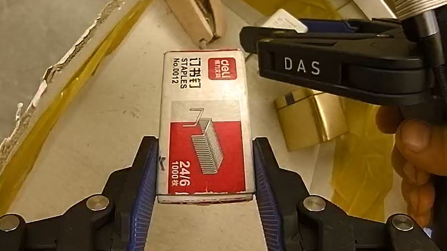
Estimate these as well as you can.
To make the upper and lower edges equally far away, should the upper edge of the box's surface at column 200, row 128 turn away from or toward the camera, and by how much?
Turn it 21° toward the camera
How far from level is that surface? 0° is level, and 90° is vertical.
31°
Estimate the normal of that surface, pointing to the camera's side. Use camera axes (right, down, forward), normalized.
x=0.05, y=-0.37, z=-0.93
